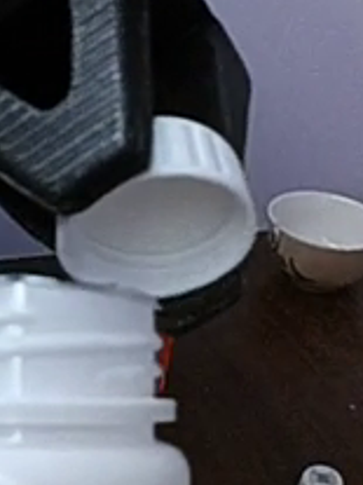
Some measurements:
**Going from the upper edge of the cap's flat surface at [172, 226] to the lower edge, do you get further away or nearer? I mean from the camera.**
Further away

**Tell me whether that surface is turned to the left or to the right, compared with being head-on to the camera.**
Right

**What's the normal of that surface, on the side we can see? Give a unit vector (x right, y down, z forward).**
[0.25, 0.70, -0.67]

